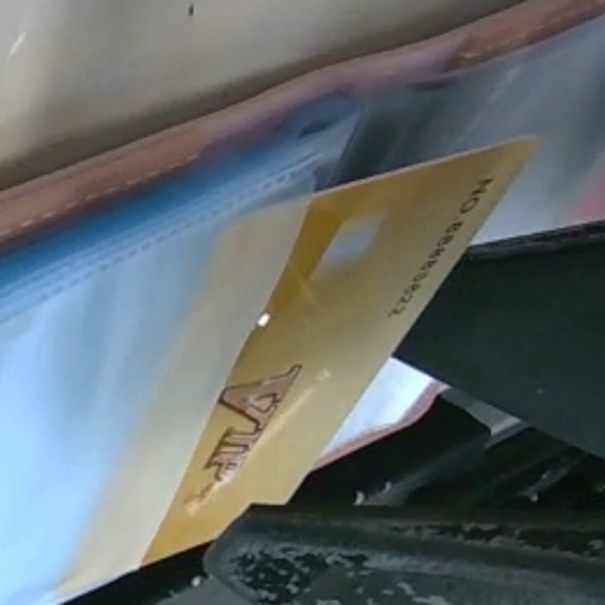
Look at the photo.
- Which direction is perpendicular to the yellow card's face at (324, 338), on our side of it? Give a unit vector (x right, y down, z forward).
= (0.69, 0.61, -0.40)
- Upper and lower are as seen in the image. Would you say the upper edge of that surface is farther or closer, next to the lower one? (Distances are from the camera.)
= Closer.
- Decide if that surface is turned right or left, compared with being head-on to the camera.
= Right.
